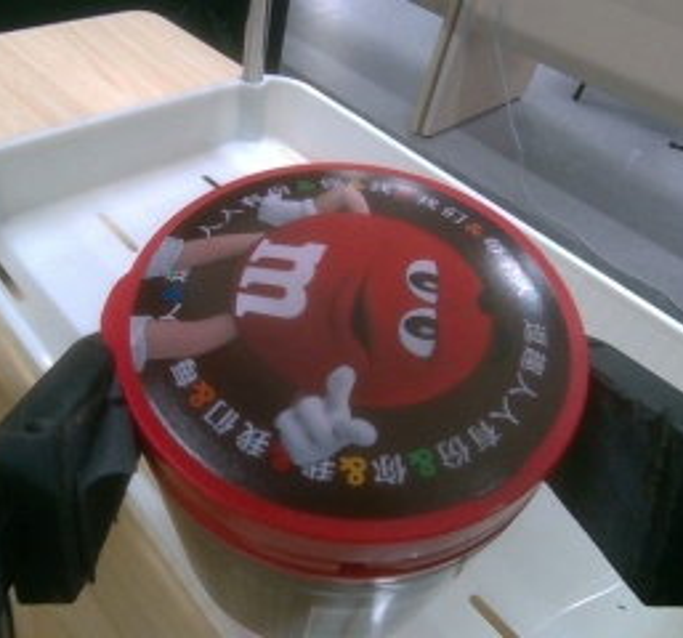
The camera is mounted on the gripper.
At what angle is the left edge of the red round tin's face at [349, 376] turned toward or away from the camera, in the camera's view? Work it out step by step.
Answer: Normal (right, down, forward): (0.09, -0.59, -0.80)
Result: 7 degrees toward
